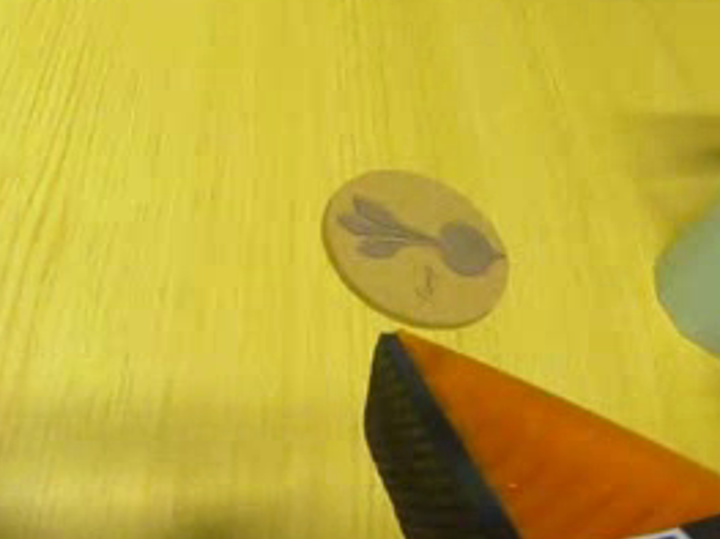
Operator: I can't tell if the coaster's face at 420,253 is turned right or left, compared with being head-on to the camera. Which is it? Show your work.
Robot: Normal (right, down, forward): (0.45, -0.52, -0.72)
Result: Right
